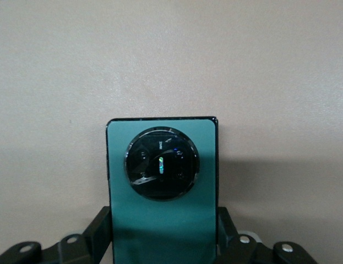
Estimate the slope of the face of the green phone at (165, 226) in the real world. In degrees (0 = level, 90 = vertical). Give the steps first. Normal (right, down, forward): (-0.03, 0.05, -1.00)
Up: (-0.05, 0.01, -1.00)
Result: 3 degrees
